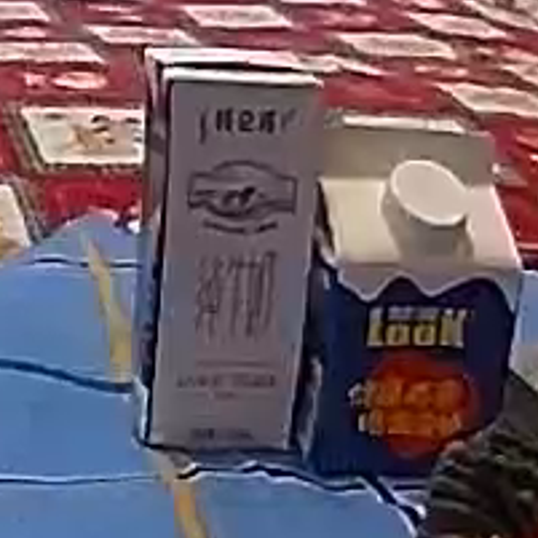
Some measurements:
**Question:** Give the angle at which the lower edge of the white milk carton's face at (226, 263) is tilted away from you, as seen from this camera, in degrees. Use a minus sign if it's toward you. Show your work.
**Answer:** Normal (right, down, forward): [0.25, 0.34, -0.90]
Result: 20

